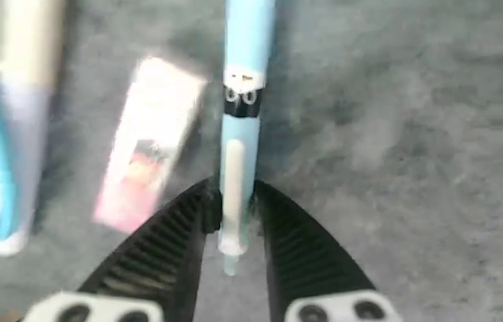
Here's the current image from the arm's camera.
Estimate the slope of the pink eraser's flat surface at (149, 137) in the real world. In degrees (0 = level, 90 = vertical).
5°
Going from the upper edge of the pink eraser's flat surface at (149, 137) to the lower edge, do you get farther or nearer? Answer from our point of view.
Farther
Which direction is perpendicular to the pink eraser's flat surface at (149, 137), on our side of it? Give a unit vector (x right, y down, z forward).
[-0.04, 0.50, -0.87]
